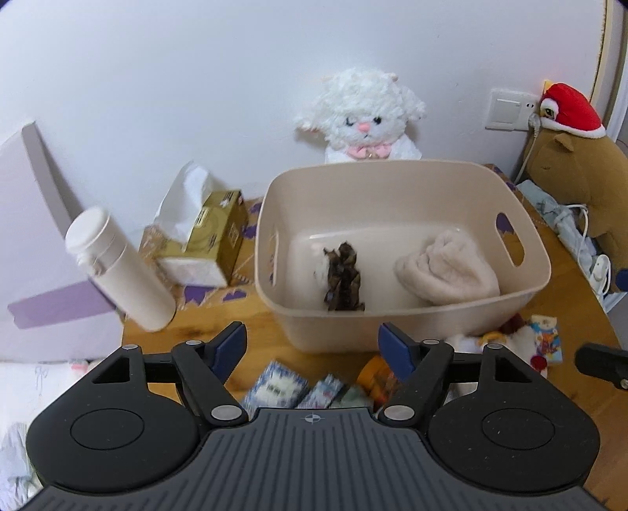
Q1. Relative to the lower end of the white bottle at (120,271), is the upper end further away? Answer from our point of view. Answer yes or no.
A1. No

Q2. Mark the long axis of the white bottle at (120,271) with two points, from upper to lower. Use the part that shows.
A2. (76,217) and (169,322)

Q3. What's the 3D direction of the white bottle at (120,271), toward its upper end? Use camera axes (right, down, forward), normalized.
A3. (-0.07, -0.61, -0.79)

